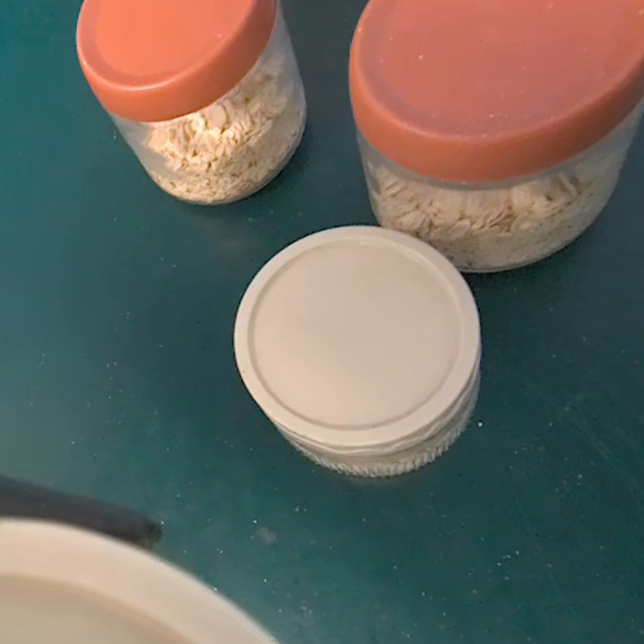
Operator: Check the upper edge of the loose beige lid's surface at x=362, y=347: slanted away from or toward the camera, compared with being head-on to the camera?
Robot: away
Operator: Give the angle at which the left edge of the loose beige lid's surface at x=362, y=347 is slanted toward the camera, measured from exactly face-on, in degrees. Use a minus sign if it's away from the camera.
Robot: -5
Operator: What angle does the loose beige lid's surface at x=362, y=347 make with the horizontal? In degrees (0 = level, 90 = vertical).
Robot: 3°
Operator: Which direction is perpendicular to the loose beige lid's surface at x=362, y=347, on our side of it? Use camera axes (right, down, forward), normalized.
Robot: [-0.14, -0.26, -0.96]
